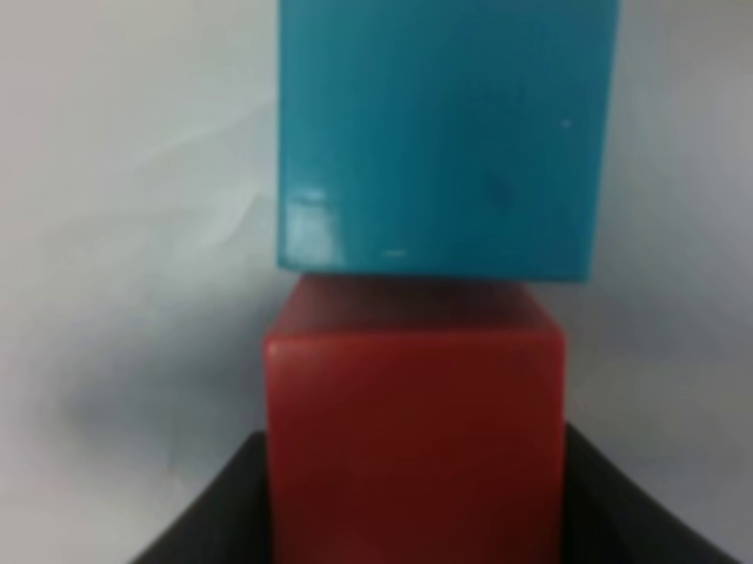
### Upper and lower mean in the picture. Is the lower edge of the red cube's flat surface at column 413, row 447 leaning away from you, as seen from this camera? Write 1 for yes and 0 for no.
1

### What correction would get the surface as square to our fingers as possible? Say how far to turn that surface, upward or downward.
Turn it 12° down

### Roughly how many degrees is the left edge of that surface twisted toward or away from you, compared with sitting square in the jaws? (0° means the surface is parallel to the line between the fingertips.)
1° away

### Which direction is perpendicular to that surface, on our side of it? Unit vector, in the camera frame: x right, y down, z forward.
(-0.02, 0.18, -0.98)

